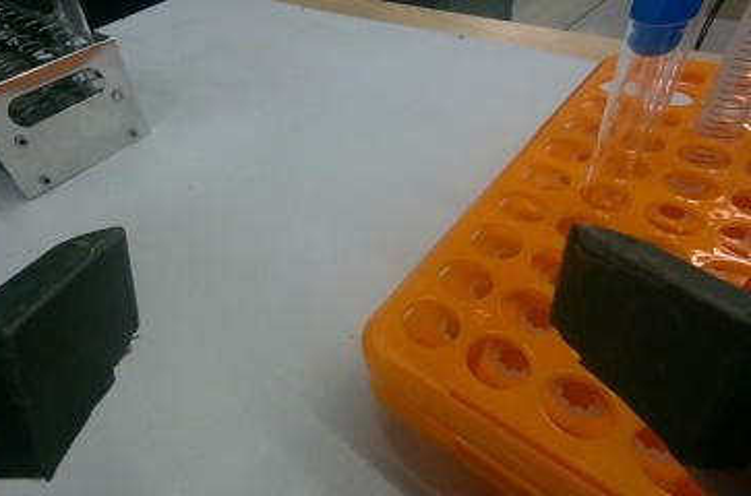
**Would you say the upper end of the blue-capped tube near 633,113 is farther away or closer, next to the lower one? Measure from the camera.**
Closer.

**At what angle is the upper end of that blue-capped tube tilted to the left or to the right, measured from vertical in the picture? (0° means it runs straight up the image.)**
18° right.

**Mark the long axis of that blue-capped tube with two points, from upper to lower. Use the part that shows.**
671,0 and 601,209

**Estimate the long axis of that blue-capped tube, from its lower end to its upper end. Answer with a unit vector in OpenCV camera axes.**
x=-0.19, y=-0.55, z=-0.81

